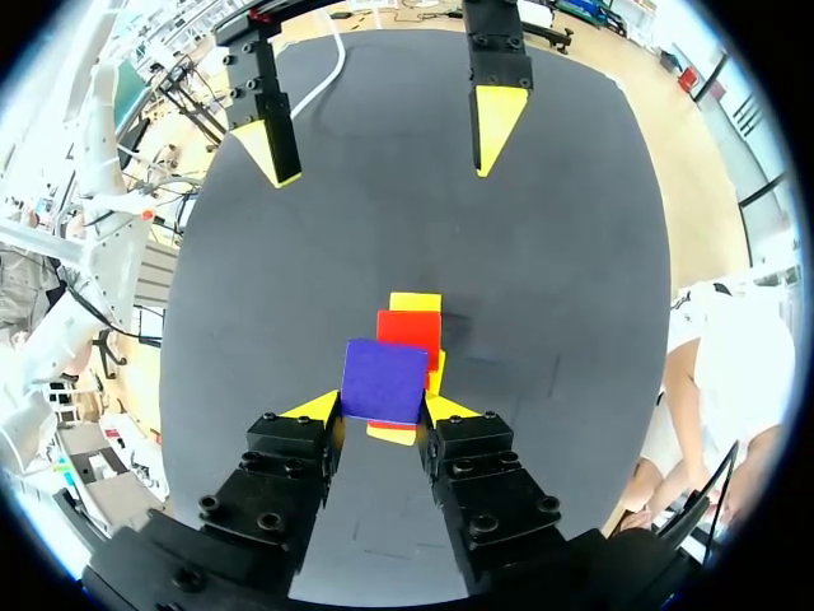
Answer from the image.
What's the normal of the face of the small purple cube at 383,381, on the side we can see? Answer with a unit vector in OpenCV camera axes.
x=0.02, y=-0.08, z=-1.00
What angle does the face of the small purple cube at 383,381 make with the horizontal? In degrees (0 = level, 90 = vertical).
6°.
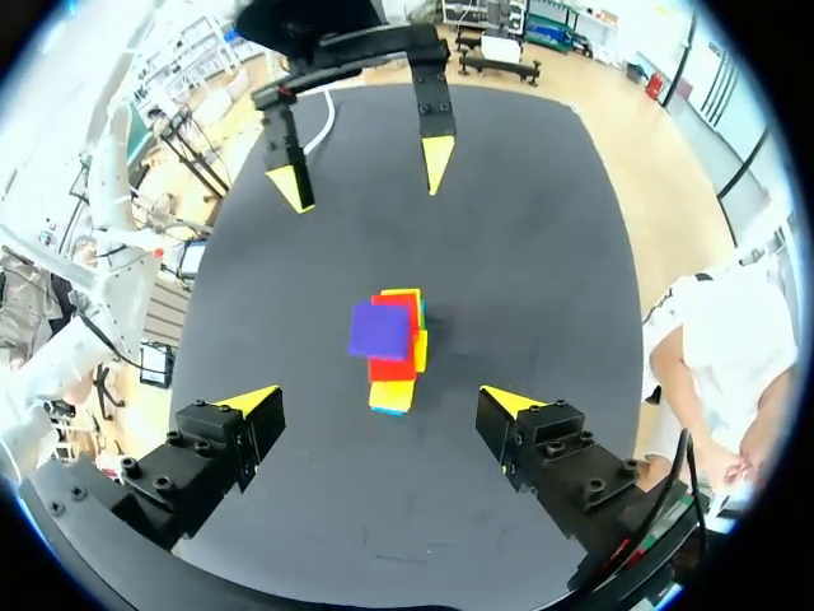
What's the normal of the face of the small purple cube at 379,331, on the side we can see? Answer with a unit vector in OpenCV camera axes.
x=0.15, y=-0.25, z=-0.96
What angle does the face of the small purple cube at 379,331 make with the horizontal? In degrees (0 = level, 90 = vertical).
13°.
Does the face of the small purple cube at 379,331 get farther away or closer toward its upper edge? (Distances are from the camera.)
Farther away.
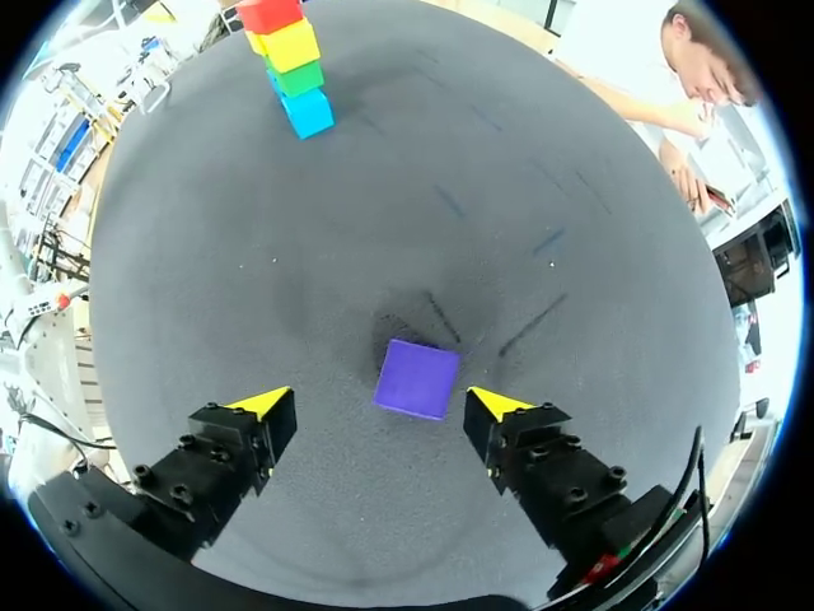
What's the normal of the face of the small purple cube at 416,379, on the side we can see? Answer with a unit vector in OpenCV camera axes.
x=0.00, y=-0.20, z=-0.98
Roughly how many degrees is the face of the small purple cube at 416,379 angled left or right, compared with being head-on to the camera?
2° right.
